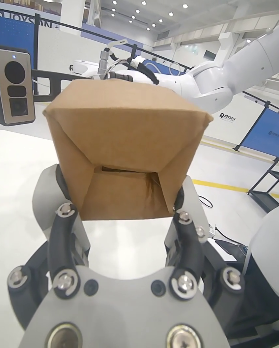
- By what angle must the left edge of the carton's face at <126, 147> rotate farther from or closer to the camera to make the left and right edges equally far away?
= Turn it 3 degrees farther from the camera.
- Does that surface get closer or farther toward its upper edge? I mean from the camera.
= Closer.
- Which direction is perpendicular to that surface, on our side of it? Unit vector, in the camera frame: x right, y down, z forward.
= x=0.11, y=0.64, z=-0.76
